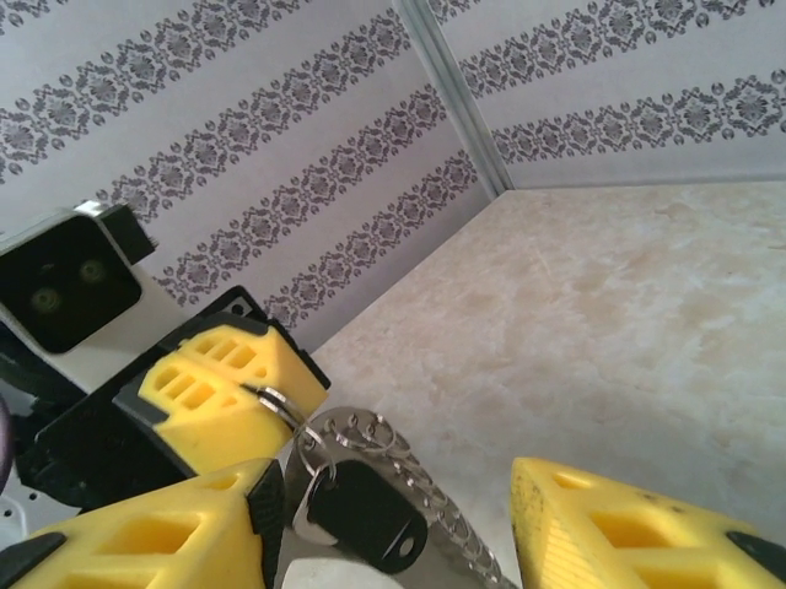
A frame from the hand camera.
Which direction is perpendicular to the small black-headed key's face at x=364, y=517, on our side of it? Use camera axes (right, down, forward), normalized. x=0.44, y=-0.16, z=-0.88
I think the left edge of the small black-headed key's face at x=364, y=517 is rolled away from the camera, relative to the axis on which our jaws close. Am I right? No.
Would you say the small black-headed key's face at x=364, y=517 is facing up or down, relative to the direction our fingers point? Up.
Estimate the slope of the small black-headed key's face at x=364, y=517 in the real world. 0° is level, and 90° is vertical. 76°.
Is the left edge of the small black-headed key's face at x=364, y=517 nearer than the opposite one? Yes.
